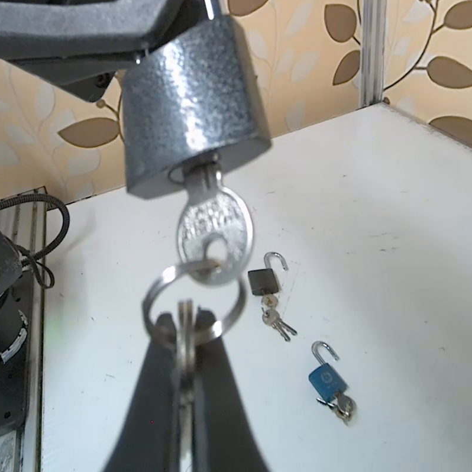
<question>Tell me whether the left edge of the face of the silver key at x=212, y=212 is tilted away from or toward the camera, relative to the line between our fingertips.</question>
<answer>away from the camera</answer>
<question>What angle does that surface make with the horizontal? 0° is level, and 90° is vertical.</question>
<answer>53°</answer>
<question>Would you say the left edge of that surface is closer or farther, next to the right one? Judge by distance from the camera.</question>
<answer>farther</answer>
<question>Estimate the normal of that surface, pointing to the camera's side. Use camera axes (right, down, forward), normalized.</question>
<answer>(-0.44, 0.04, -0.90)</answer>
